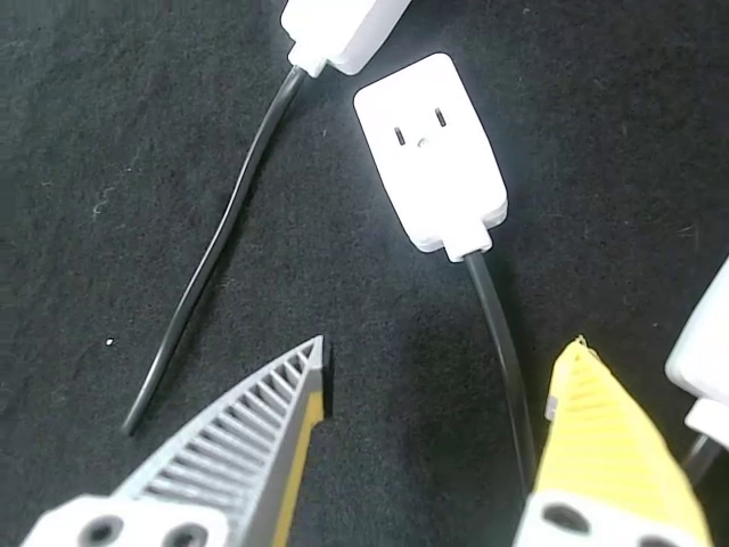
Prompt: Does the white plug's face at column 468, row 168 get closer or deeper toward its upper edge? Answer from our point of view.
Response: deeper

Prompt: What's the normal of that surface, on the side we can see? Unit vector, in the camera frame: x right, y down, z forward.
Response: x=-0.30, y=-0.19, z=-0.93

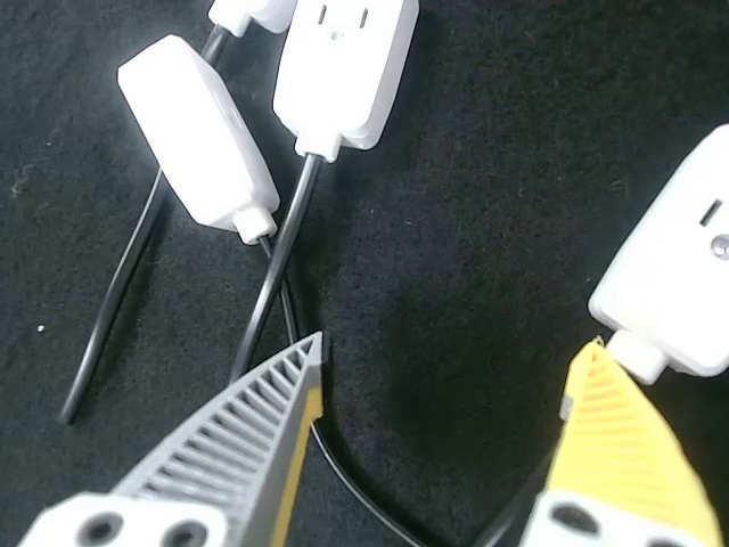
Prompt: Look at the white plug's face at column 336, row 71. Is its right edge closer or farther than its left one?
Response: closer

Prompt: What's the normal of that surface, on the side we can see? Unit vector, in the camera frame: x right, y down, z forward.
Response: x=-0.21, y=-0.07, z=-0.97

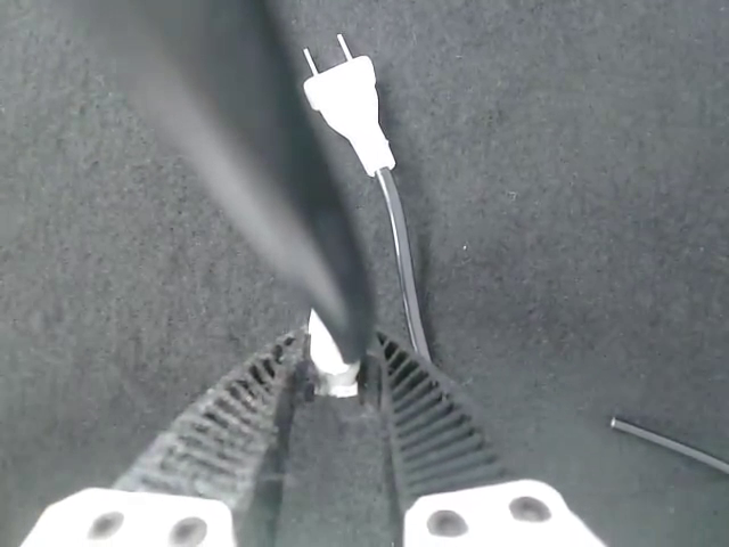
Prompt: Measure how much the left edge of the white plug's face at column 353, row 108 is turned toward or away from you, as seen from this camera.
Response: 5° away from me

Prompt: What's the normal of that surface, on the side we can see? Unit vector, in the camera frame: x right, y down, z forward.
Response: x=-0.06, y=0.00, z=-1.00

